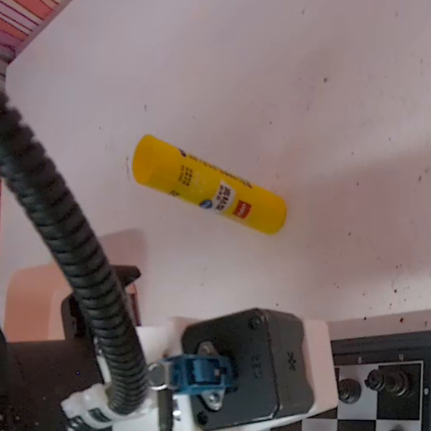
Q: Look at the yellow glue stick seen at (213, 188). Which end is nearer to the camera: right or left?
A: The left end
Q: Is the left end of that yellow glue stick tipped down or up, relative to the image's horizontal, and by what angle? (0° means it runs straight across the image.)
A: 25° up
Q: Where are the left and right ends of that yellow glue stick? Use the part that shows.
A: (134, 152) and (284, 221)
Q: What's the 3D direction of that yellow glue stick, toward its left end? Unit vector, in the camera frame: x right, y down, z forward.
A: [-0.80, -0.28, -0.53]
